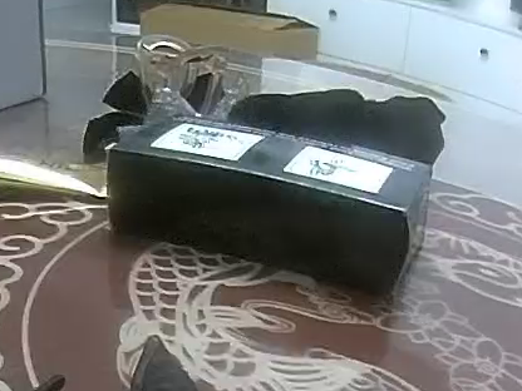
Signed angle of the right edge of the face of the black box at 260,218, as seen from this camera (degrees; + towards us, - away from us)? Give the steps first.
Normal (right, down, forward): x=-0.32, y=0.28, z=-0.90
Result: 20
